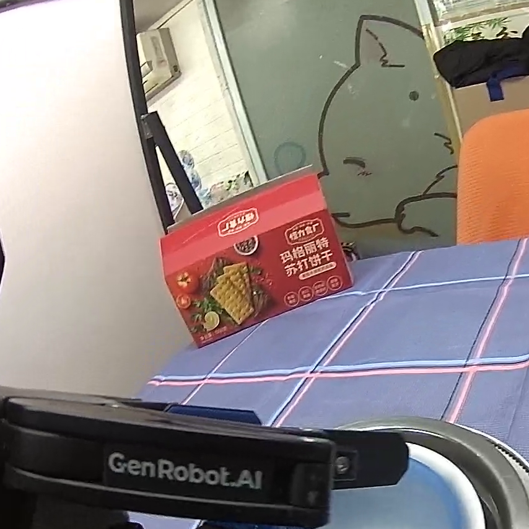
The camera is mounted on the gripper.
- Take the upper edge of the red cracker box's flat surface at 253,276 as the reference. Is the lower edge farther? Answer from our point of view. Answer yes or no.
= Yes.
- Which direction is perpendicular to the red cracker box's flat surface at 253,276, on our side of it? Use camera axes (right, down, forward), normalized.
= (-0.10, 0.22, -0.97)
